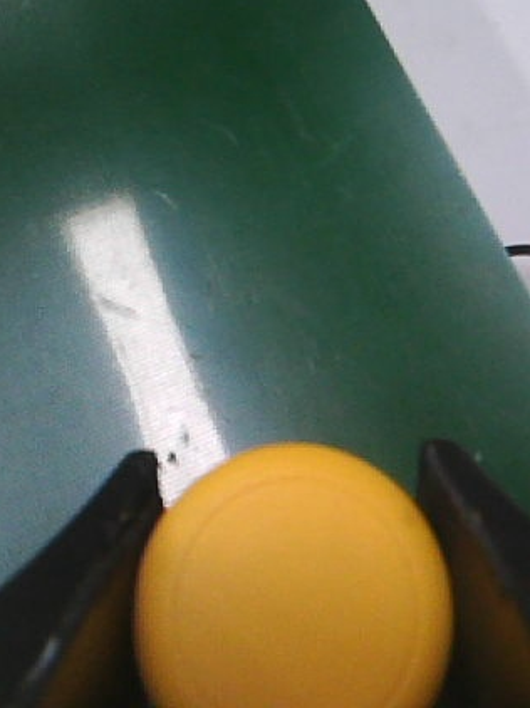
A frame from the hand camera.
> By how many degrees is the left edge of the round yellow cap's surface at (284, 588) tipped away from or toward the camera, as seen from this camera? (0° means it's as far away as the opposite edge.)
toward by 1°
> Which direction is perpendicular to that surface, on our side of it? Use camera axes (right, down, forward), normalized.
(0.00, -0.37, -0.93)
